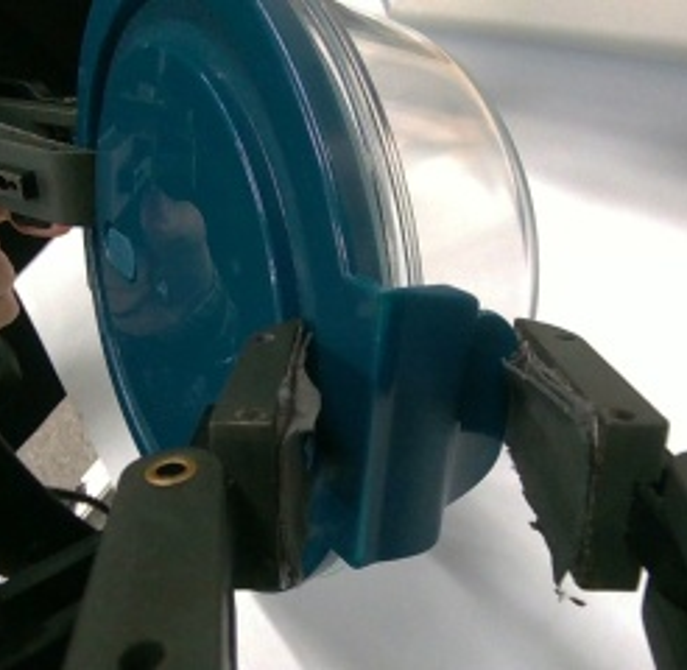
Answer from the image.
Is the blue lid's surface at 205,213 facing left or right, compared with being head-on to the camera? Left.
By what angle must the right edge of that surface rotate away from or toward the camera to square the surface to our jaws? Turn it away from the camera by 50°.
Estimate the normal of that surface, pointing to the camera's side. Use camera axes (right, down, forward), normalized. [-0.78, 0.16, -0.61]
